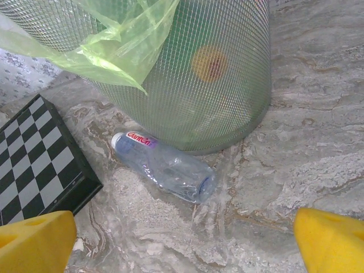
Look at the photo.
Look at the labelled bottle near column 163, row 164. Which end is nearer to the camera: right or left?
right
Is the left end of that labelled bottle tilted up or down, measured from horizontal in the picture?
up
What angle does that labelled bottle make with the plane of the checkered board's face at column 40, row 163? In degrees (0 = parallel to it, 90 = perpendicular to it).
3 degrees
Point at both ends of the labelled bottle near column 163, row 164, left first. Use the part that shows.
column 113, row 136 and column 212, row 192
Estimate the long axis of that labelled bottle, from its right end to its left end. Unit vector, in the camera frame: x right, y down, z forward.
x=-0.77, y=-0.34, z=0.54
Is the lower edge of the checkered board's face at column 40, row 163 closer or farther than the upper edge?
closer
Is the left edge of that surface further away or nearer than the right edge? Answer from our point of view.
further away
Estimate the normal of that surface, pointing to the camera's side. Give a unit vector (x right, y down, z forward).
x=-0.39, y=-0.49, z=-0.78
